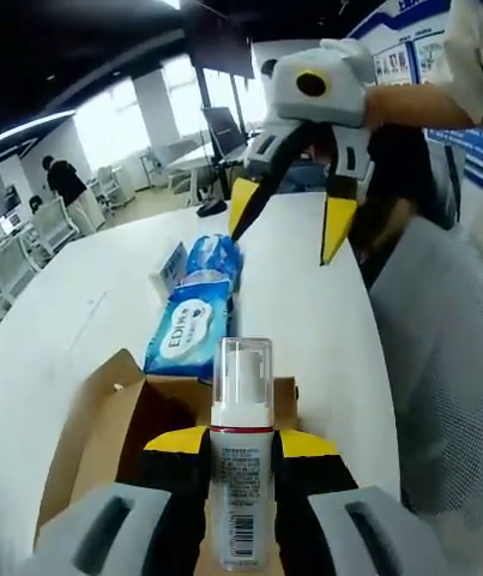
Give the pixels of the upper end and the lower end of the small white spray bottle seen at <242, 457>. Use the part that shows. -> <244, 338> and <238, 570>
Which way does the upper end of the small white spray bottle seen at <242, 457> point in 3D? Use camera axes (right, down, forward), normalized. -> (0.03, -0.89, 0.46)
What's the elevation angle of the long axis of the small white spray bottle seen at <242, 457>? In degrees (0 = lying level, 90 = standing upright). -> 22 deg
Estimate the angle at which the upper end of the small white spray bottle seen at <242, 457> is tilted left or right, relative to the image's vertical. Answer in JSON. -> {"direction": "right", "degrees": 1}
